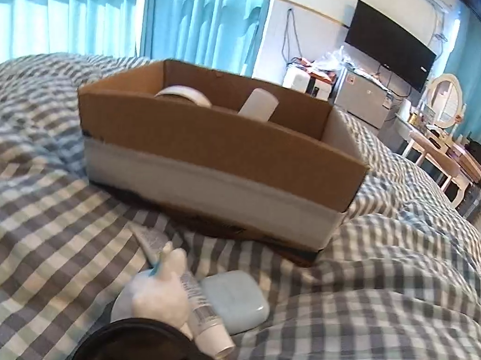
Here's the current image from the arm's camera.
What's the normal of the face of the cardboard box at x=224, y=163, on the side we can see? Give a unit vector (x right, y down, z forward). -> (-0.12, 0.46, -0.88)
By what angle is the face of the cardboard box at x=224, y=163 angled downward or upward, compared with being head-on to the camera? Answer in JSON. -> {"direction": "down", "degrees": 25}
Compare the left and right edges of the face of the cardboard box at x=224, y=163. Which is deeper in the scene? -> left
